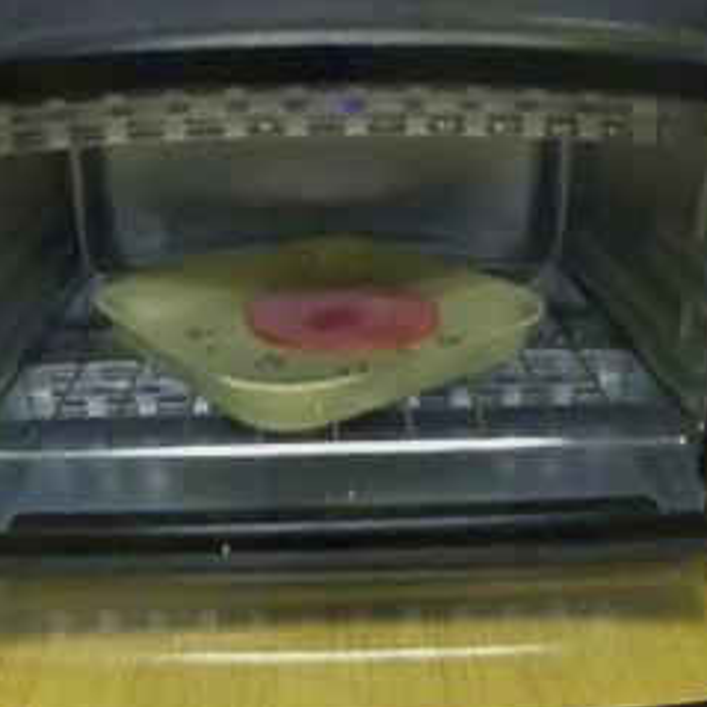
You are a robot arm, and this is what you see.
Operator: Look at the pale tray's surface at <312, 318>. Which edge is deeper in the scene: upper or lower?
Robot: Upper
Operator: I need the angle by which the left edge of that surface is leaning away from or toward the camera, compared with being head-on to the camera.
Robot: Away by 5°
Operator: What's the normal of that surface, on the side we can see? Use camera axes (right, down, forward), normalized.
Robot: [-0.01, -0.88, -0.48]
